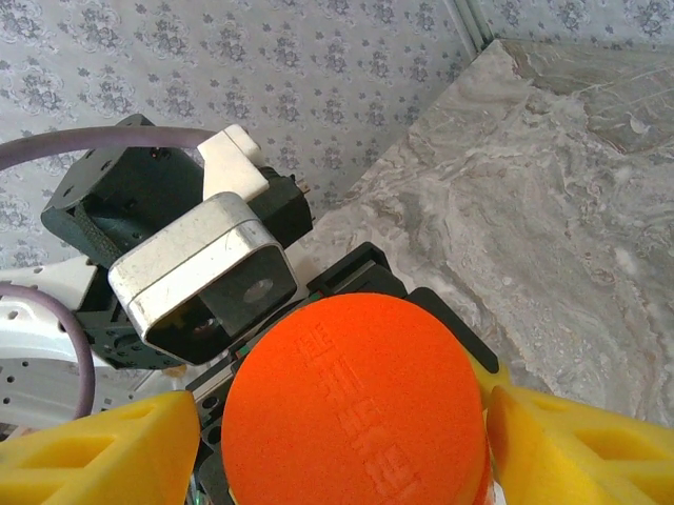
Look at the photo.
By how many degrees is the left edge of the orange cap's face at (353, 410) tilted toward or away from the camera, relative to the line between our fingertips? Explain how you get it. Normal (right, down, forward): [-0.23, -0.59, -0.78]
Line between the fingertips: [1.00, -0.02, -0.01]
Result: 12° away from the camera
